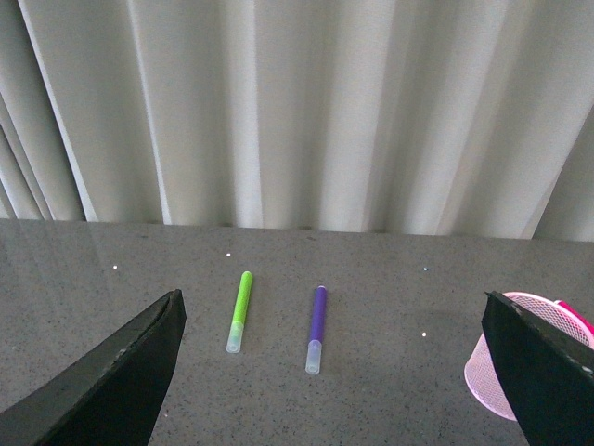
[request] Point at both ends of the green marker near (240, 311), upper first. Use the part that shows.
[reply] (248, 271) and (232, 353)
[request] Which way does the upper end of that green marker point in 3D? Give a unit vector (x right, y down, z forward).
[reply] (0.03, -0.57, 0.82)
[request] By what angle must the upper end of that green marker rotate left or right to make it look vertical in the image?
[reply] Turn it left by 11 degrees
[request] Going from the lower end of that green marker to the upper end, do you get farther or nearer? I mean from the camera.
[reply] Farther
